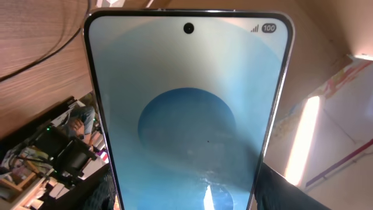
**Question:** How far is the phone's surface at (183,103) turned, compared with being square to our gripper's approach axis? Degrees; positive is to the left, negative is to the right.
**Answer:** 0

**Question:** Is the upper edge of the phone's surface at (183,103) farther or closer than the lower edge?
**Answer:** Closer

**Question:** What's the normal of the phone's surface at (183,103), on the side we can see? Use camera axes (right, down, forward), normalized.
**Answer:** x=0.00, y=0.41, z=-0.91

